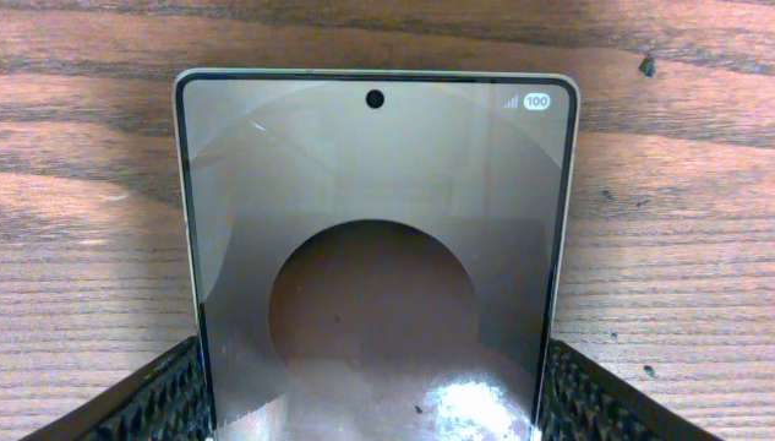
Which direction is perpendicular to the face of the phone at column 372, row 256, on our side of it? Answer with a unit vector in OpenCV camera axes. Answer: (0.04, 0.24, -0.97)
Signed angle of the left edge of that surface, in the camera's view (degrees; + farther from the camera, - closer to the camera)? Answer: 0
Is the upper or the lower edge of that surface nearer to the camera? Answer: the upper edge
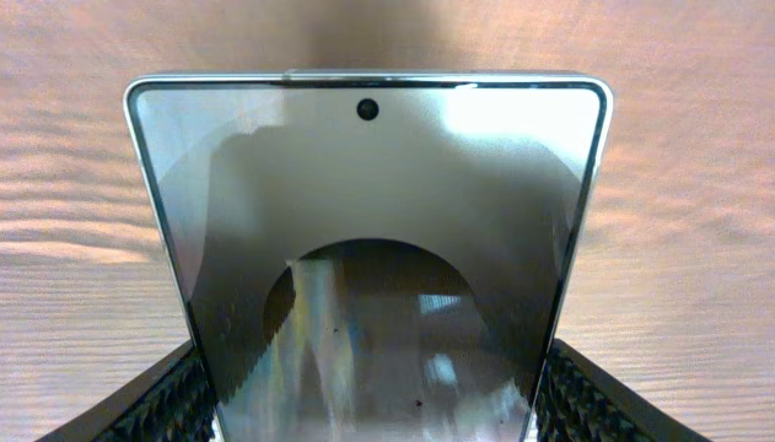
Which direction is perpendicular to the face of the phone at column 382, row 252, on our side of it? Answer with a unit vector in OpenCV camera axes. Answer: (0.02, 0.43, -0.90)
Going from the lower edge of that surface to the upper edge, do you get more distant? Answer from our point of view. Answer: no
